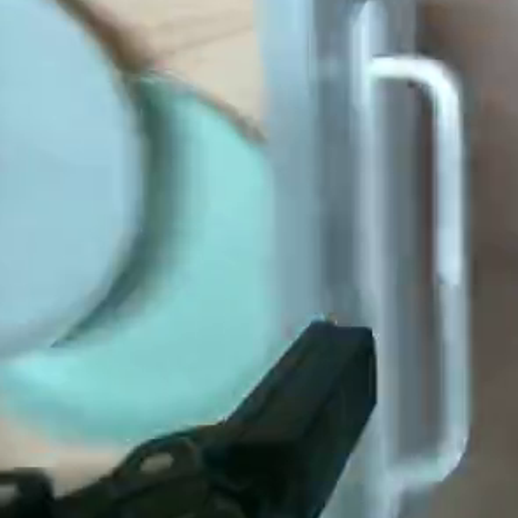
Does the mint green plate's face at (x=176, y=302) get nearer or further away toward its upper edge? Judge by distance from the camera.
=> Nearer
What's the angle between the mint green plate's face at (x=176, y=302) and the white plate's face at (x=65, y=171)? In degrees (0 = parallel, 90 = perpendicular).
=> 4 deg
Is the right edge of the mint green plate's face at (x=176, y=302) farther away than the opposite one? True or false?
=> False
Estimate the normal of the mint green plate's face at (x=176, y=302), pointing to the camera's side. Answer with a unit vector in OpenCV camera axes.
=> [-0.39, 0.30, -0.87]
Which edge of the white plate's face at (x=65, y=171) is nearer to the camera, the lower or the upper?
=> Upper
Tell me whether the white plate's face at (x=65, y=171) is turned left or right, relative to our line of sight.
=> Left
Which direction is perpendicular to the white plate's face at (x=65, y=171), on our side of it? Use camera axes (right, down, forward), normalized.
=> [-0.33, 0.28, -0.90]
